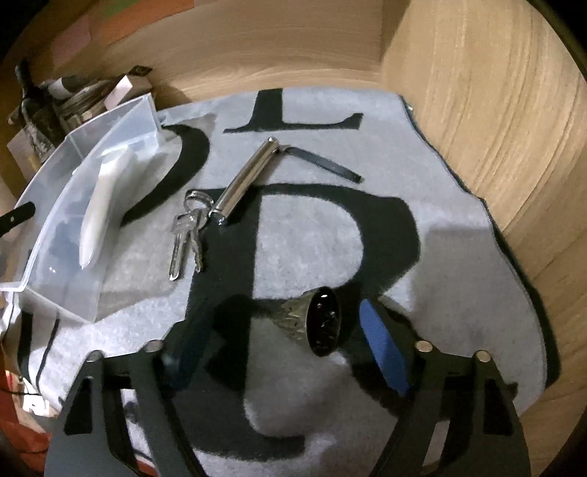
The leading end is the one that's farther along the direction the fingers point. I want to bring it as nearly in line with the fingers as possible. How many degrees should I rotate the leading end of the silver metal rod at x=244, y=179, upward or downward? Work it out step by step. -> Ends: upper x=276, y=139; lower x=213, y=220
Axis, lower to upper (right, down, forward): x=0.35, y=-0.77, z=0.52
Fingers: x=-0.02, y=-0.23, z=0.97
Result: turn it 43° down
